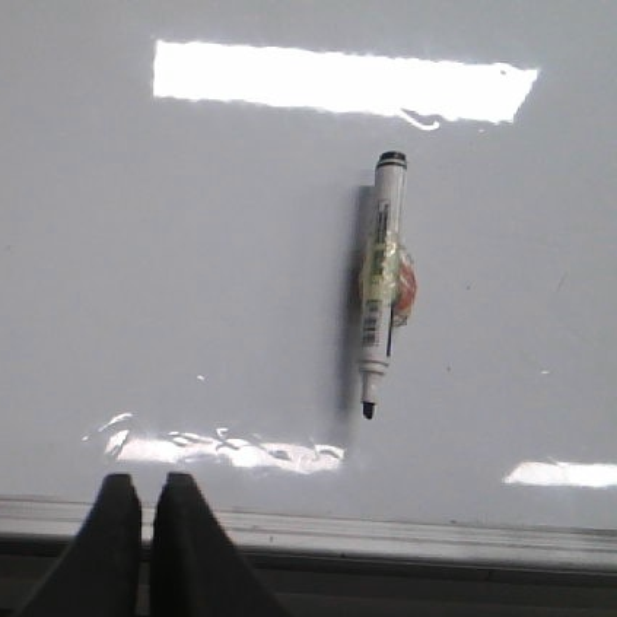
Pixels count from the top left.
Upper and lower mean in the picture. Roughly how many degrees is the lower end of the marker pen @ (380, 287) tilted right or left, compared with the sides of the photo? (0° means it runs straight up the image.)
5° left
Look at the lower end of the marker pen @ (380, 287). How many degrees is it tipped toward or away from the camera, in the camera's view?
18° toward the camera
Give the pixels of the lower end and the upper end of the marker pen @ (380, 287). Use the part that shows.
(369, 418) and (391, 152)
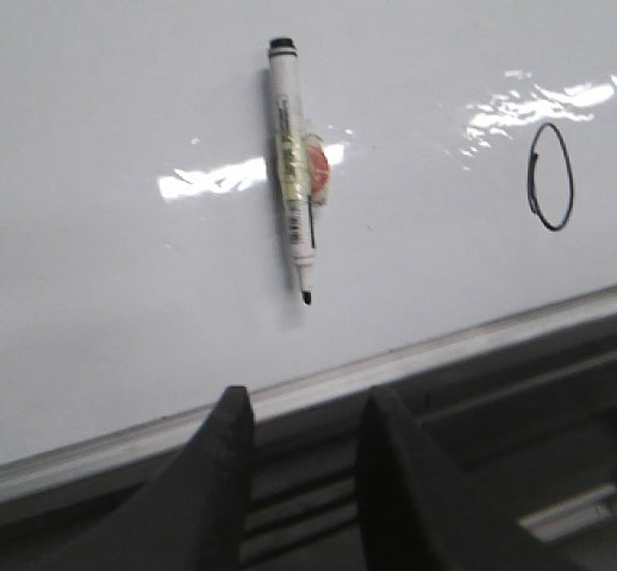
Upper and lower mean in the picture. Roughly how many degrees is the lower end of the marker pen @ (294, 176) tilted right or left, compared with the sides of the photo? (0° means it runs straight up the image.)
6° right
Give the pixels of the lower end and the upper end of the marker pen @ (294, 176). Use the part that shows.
(308, 304) and (278, 38)
